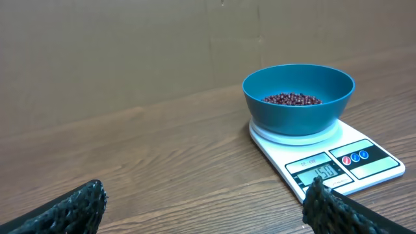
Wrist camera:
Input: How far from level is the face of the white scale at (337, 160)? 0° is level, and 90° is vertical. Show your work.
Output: Normal (right, down, forward): x=-0.12, y=-0.79, z=-0.60
Up: x=-0.15, y=-0.85, z=-0.50
Result: 7 degrees
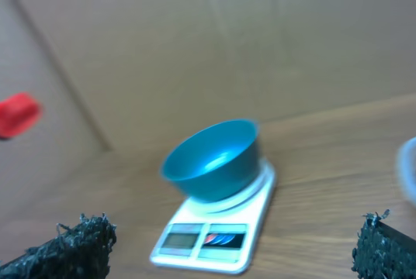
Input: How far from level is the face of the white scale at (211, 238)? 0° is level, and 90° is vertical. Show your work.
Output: Normal (right, down, forward): x=-0.45, y=-0.78, z=-0.44
Up: x=-0.42, y=-0.84, z=-0.35
Result: 7 degrees
